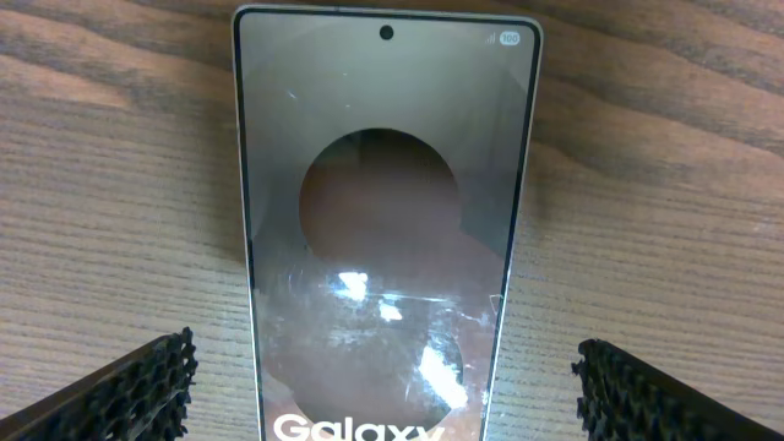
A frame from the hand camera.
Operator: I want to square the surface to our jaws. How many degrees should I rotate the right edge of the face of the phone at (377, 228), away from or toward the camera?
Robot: Turn it toward the camera by 1°
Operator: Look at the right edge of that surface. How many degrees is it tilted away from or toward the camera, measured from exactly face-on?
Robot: Toward by 2°
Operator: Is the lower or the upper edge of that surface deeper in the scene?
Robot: Lower
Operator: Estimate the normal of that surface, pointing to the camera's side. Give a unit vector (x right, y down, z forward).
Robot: x=0.01, y=0.30, z=-0.95
